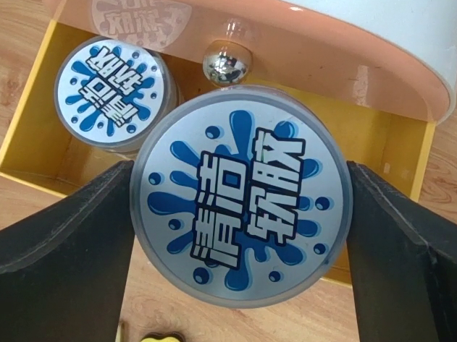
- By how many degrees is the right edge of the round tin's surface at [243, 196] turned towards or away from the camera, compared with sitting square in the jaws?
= 2 degrees towards the camera.
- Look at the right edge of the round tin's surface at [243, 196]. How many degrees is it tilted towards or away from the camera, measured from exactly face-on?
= 3 degrees towards the camera.
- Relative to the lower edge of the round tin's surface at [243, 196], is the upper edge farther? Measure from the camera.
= No.
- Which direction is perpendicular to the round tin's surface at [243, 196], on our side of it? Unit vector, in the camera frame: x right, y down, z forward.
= [-0.08, 0.15, -0.99]
